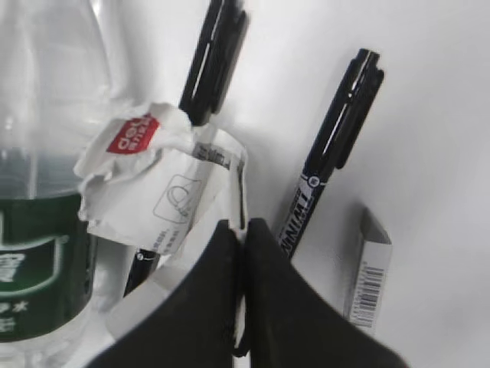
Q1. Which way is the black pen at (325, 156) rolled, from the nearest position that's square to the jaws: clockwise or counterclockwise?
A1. CW.

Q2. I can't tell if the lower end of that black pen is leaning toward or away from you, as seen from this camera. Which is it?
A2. Away.

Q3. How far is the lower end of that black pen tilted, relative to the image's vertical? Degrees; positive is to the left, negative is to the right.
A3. 26

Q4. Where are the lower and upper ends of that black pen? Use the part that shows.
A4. (279, 252) and (376, 53)

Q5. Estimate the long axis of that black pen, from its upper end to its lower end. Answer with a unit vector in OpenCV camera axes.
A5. [-0.37, 0.87, 0.33]

